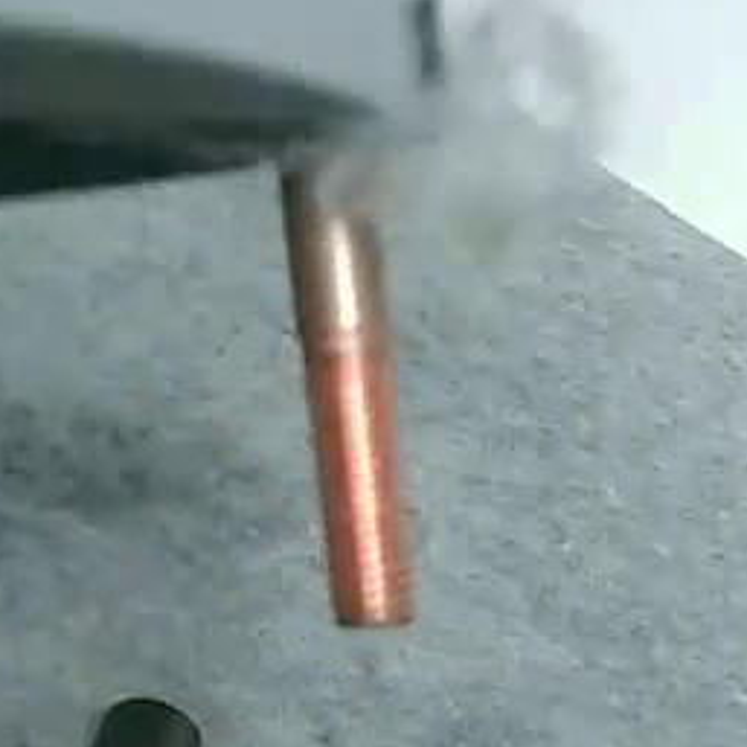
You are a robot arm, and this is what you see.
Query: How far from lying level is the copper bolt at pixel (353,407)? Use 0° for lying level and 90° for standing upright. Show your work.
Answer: Ends: upper (334,171); lower (371,626)
Axis, lower to upper (right, down, forward): x=-0.06, y=-0.99, z=0.15
Up: x=0.24, y=-0.81, z=-0.53
Result: 45°
